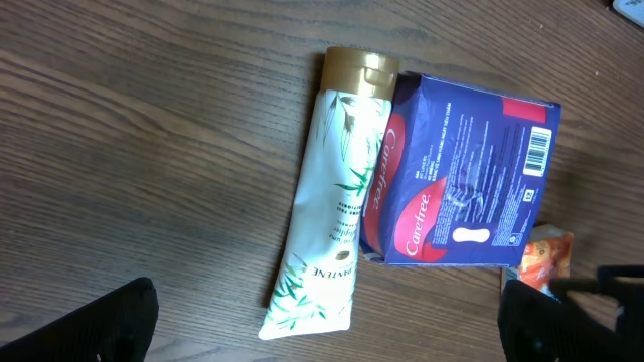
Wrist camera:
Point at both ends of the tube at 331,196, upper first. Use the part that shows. 358,49 and 303,348
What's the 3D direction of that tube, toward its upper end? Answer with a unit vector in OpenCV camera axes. [0.17, -0.95, -0.26]
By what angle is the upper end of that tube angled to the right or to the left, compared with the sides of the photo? to the right by 11°
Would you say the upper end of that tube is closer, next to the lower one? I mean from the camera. yes
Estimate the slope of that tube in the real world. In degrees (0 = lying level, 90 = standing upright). 6°
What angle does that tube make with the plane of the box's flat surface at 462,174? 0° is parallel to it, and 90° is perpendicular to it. 6°
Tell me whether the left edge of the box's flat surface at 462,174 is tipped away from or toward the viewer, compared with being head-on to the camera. toward the viewer
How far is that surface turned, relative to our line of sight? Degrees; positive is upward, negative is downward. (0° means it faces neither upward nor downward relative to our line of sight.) -13
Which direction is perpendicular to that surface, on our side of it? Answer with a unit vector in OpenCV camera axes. [0.22, 0.19, -0.96]
